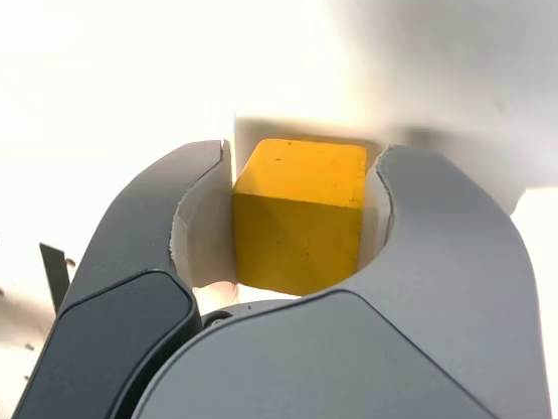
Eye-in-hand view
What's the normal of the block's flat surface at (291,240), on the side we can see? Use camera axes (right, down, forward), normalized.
x=-0.23, y=0.50, z=-0.84

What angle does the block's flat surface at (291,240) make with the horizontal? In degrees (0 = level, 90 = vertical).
5°

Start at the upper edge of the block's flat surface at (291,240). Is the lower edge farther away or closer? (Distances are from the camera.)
Farther away

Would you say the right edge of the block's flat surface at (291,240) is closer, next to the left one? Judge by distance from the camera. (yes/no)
Yes

